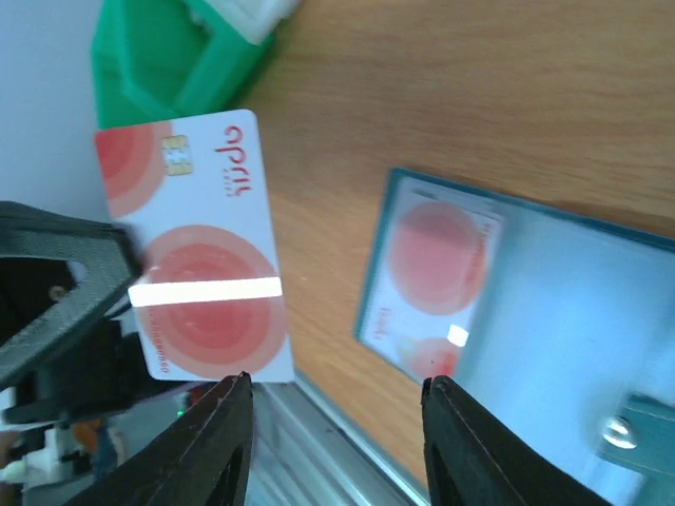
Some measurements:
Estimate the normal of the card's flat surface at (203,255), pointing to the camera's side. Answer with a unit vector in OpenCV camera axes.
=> x=-0.21, y=0.26, z=-0.94
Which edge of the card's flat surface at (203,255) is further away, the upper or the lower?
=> The lower edge
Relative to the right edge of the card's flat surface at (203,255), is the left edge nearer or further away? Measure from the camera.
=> Further away
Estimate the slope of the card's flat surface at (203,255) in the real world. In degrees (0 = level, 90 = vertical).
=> 39°
